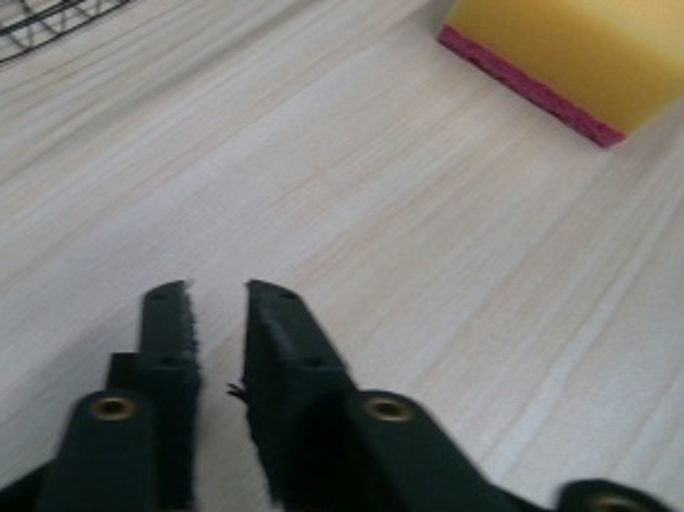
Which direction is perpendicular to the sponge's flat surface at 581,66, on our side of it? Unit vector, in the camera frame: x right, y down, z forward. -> [-0.51, 0.57, -0.65]
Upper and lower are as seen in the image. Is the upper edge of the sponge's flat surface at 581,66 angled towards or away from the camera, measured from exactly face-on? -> Towards
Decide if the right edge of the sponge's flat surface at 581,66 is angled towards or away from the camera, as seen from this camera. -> Towards
